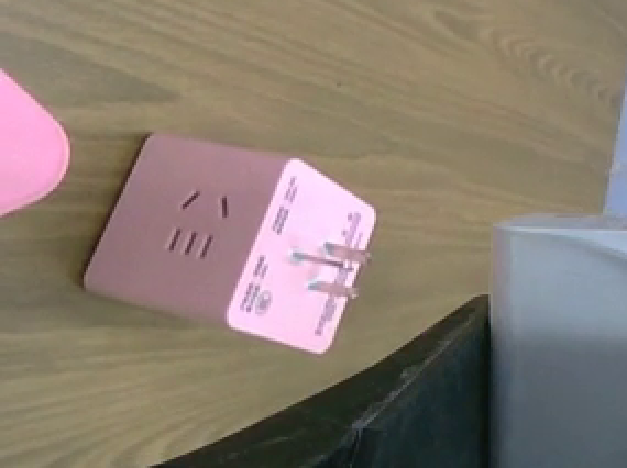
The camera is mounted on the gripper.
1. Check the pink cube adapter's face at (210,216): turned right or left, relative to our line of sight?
Left
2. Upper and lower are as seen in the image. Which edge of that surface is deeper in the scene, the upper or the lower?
Upper
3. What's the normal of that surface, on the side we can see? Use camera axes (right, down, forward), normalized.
[-0.53, -0.29, -0.79]
